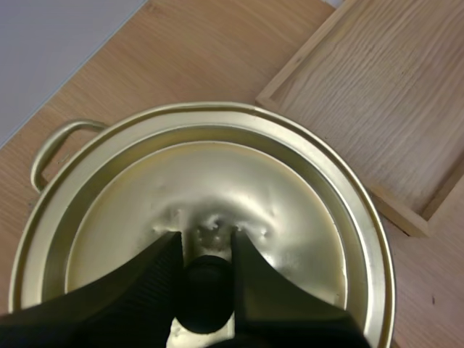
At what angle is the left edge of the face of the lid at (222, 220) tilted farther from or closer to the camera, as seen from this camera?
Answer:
Farther by 3 degrees.
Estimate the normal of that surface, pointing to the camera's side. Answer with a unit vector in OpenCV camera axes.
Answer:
[-0.03, -0.11, -0.99]
